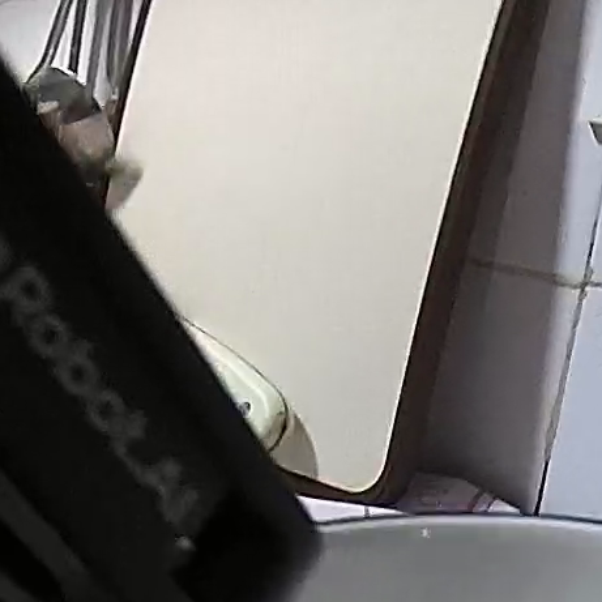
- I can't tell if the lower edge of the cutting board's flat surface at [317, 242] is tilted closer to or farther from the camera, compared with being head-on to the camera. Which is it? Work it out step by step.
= Normal (right, down, forward): (-0.70, -0.09, -0.71)
Result: closer
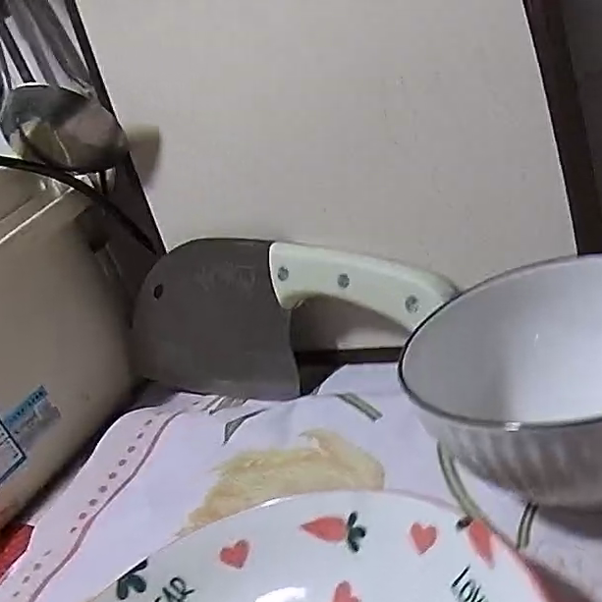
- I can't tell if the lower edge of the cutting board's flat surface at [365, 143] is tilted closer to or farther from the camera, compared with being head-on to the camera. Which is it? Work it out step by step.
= Normal (right, down, forward): (-0.64, 0.35, -0.69)
Result: farther
